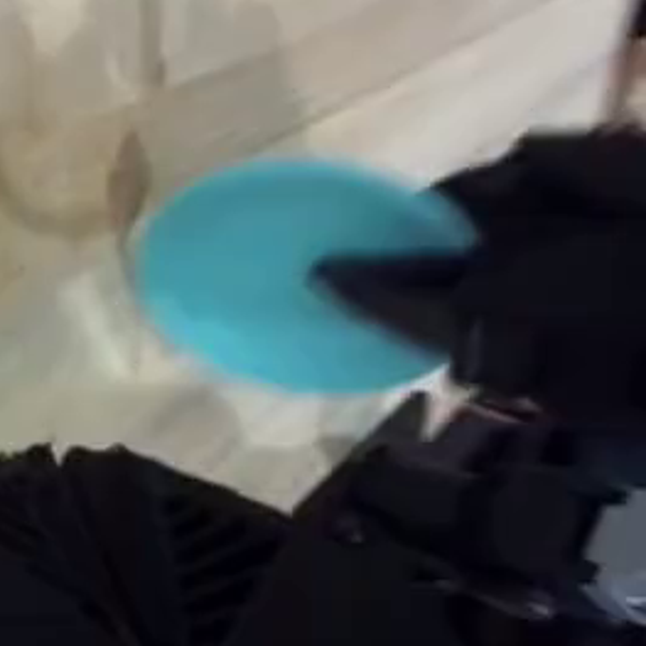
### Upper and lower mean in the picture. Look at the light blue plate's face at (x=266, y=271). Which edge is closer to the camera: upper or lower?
The upper edge.

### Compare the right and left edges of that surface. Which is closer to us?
The right edge.

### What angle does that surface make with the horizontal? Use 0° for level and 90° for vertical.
79 deg.

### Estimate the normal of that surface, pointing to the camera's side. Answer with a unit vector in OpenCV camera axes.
[-0.23, 0.65, -0.72]

